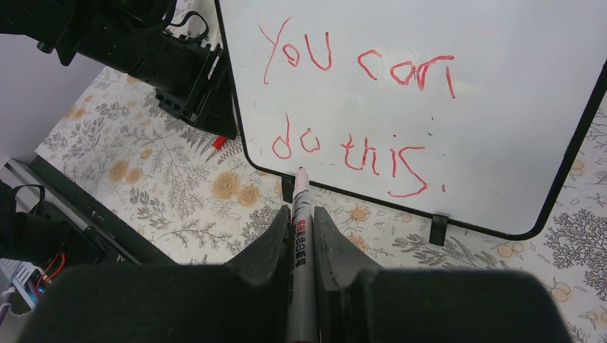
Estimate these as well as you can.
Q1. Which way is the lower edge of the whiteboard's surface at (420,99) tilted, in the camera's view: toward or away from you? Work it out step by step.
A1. Normal (right, down, forward): [-0.52, 0.48, -0.70]
Result: Away.

